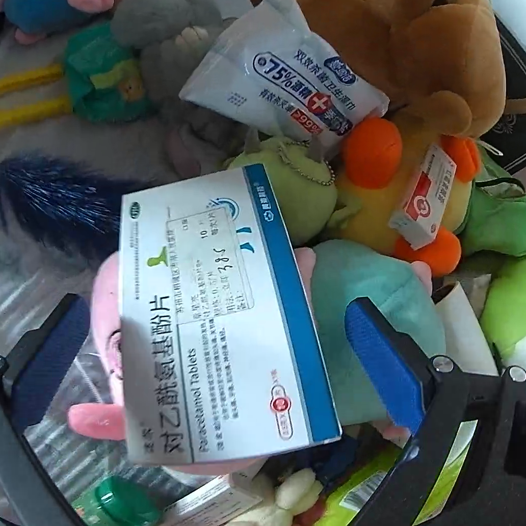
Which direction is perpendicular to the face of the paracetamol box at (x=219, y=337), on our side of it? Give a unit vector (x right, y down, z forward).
[-0.08, -0.44, -0.89]

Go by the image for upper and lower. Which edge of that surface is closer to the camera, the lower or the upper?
the lower edge

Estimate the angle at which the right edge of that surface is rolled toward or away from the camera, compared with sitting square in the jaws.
toward the camera by 12 degrees

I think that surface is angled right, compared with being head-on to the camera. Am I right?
no

